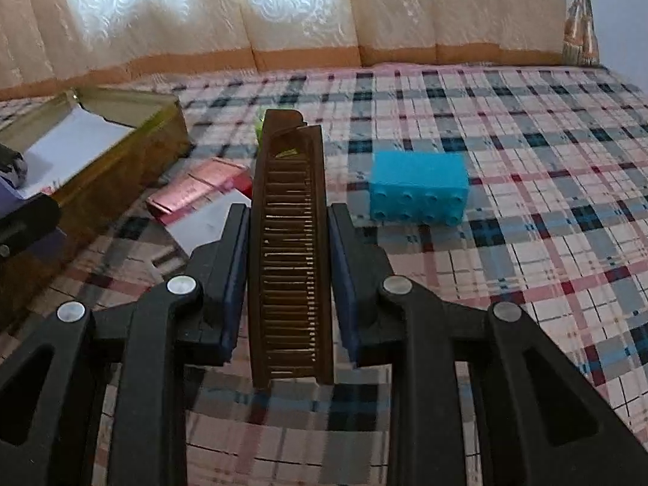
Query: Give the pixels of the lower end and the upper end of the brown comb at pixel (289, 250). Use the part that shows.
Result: (290, 389) and (287, 109)
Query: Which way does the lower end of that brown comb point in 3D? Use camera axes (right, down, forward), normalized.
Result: [0.06, 0.94, -0.33]
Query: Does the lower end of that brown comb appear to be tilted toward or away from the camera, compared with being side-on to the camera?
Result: Toward.
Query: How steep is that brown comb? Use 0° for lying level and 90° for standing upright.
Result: 24°.
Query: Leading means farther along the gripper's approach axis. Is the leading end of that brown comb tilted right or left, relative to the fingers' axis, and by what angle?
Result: 1° left.
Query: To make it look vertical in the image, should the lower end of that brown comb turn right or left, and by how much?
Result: Turn it 1° left.
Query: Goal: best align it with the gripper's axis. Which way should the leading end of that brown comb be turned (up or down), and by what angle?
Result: Turn it 36° down.
